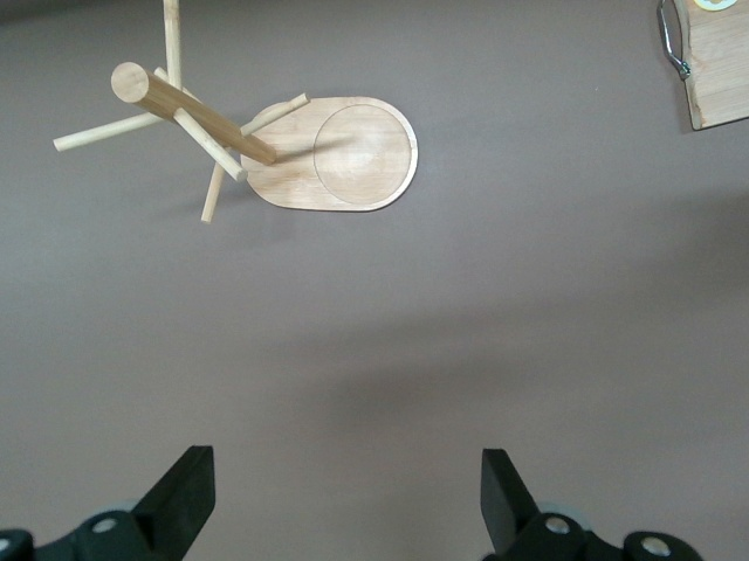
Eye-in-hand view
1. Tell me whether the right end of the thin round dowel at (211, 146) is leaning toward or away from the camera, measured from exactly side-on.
Toward the camera
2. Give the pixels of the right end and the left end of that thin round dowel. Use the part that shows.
(244, 179) and (176, 111)
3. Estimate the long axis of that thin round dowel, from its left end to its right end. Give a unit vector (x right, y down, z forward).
(0.69, 0.67, -0.28)
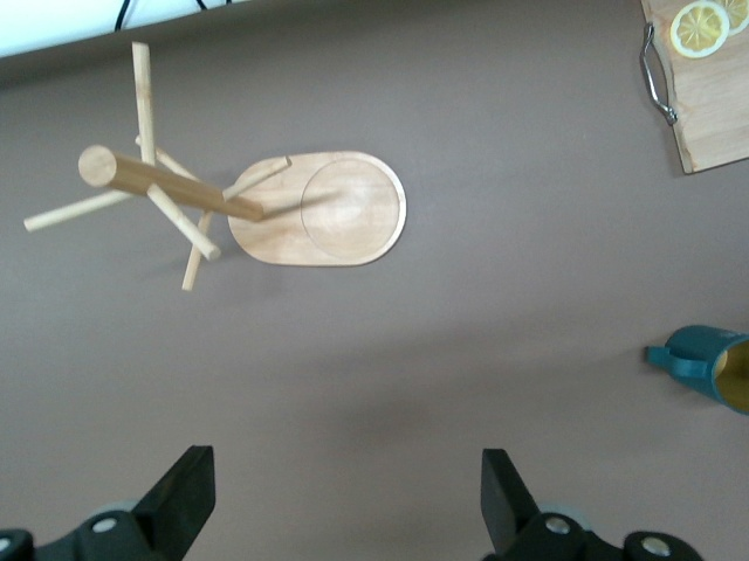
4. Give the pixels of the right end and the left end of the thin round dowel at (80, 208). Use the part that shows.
(129, 192) and (26, 227)
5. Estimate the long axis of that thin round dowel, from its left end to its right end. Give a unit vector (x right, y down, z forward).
(0.91, -0.37, 0.18)
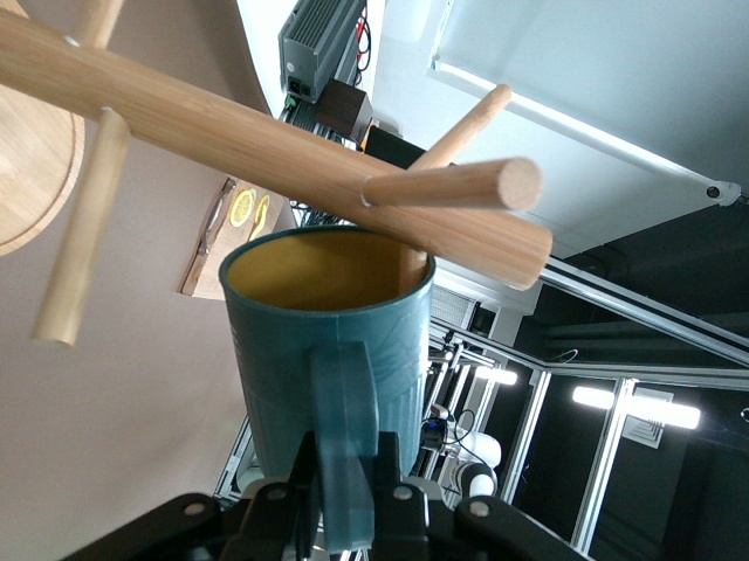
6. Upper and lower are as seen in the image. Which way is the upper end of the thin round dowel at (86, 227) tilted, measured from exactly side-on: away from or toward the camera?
Away from the camera
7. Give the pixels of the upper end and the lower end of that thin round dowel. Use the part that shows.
(121, 114) and (51, 342)
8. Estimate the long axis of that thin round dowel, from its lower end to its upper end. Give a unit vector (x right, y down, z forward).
(0.03, -0.93, 0.38)
